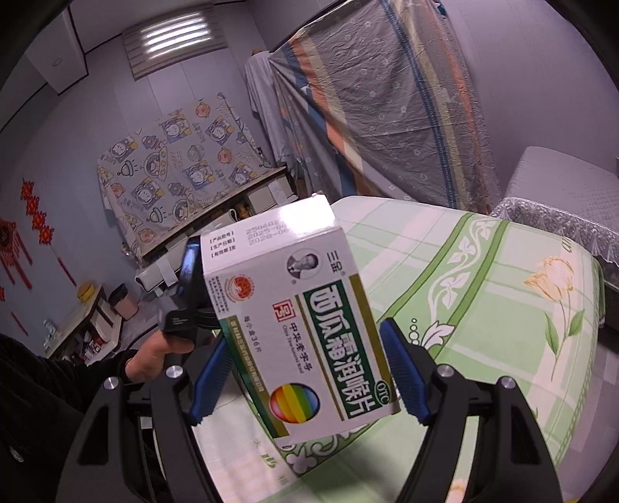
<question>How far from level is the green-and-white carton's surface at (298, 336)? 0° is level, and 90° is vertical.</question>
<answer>57°</answer>
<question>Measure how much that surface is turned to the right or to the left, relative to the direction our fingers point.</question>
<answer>to the right by 2°</answer>
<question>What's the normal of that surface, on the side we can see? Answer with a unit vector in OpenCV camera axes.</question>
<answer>x=0.04, y=-0.13, z=-0.99</answer>
